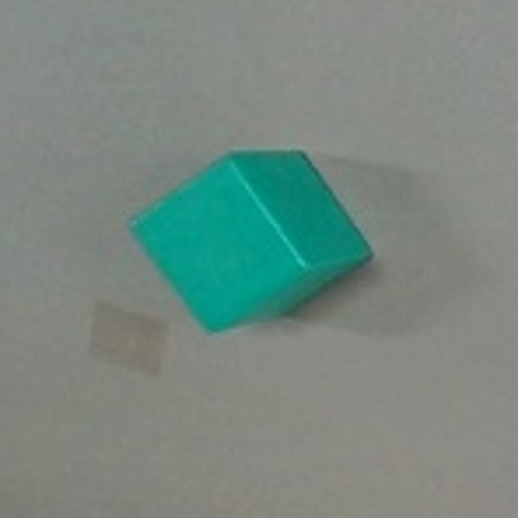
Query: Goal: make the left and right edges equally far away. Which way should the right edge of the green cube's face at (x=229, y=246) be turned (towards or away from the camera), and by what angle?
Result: turn it 30° away from the camera
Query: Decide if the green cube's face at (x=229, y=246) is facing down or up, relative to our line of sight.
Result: down
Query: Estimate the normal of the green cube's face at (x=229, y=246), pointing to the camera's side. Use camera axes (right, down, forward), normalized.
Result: x=-0.48, y=0.14, z=-0.86
